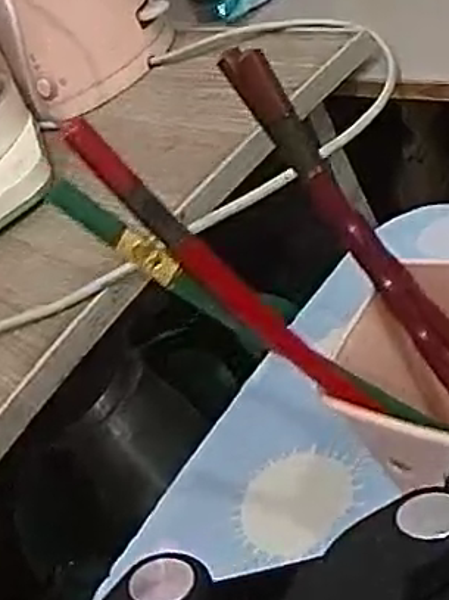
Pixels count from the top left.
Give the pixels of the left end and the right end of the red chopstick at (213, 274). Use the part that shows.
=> (66, 119) and (373, 417)
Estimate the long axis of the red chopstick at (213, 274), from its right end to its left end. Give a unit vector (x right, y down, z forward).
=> (-0.71, -0.62, -0.33)
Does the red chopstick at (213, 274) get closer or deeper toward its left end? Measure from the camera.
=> closer
